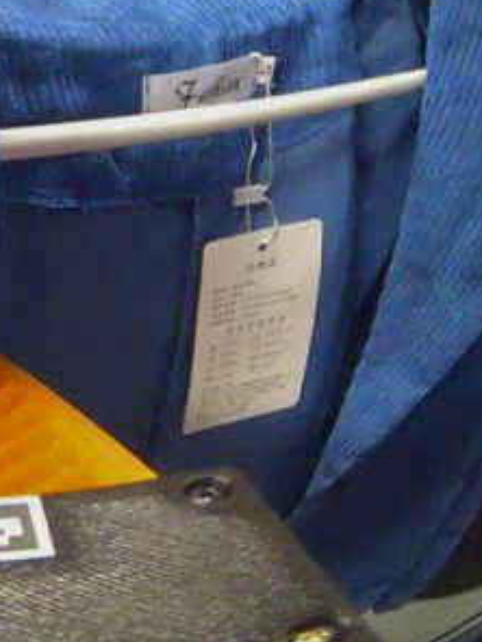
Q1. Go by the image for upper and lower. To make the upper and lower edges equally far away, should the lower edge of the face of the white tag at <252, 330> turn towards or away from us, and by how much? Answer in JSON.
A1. {"turn": "towards", "degrees": 25}

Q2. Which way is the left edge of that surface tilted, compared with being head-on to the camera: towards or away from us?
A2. towards

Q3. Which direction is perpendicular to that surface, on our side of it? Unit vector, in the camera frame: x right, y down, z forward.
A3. x=0.44, y=0.36, z=-0.82

